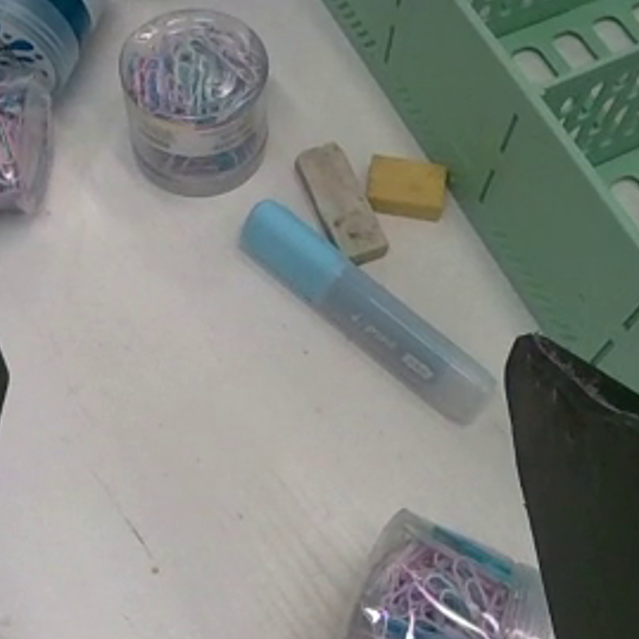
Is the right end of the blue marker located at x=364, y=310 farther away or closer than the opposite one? Closer.
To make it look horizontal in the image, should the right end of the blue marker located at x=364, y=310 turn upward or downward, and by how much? Turn it 40 degrees upward.
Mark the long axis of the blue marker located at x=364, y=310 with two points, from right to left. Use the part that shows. x=482, y=409 and x=248, y=215
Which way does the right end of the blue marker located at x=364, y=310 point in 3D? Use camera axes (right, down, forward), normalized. x=0.75, y=0.63, z=-0.20
